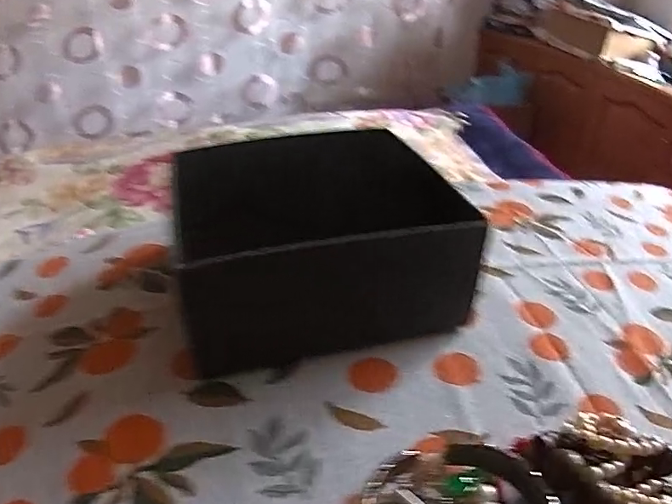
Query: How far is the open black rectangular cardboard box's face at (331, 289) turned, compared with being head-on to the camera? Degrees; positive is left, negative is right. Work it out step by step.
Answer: Normal (right, down, forward): (0.27, 0.52, -0.81)
Result: -19
